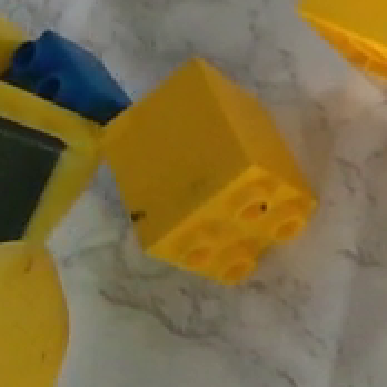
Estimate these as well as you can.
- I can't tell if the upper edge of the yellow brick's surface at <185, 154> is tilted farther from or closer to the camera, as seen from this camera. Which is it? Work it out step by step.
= Normal (right, down, forward): [-0.56, -0.31, -0.77]
Result: Farther
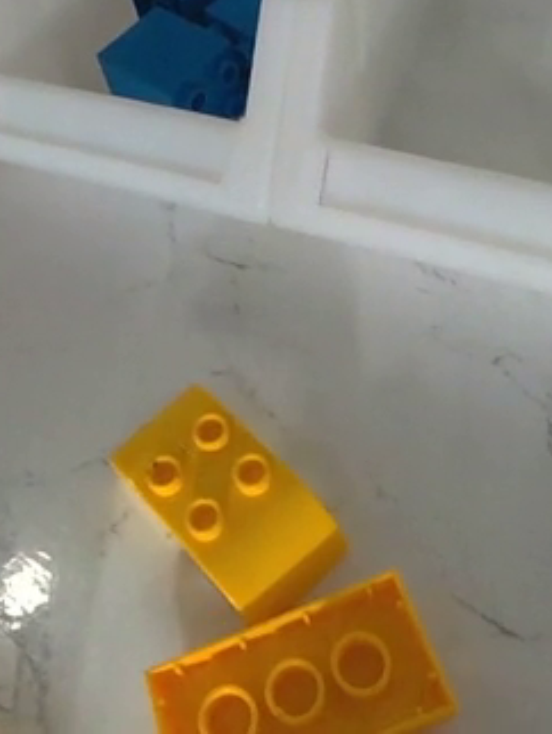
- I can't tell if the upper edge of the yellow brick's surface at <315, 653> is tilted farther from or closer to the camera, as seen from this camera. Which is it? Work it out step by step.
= Normal (right, down, forward): [-0.17, -0.50, -0.85]
Result: Farther
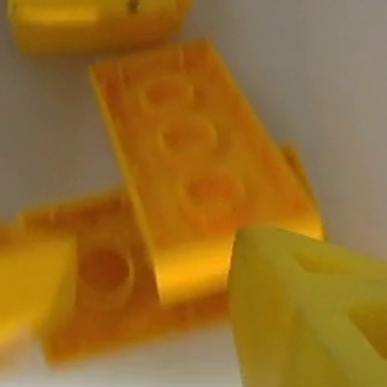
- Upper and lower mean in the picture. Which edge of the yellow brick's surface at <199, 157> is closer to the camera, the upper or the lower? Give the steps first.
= Normal (right, down, forward): [-0.06, -0.68, -0.73]
Result: Lower
